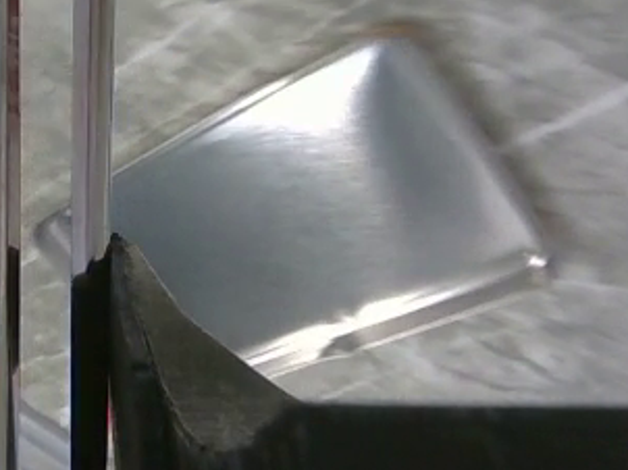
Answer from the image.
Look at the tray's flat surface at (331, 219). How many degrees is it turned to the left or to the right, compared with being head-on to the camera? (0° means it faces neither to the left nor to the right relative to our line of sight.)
left by 9°
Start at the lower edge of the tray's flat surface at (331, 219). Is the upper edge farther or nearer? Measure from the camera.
nearer
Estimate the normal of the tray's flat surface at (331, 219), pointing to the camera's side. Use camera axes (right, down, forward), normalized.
[-0.14, 0.55, -0.82]
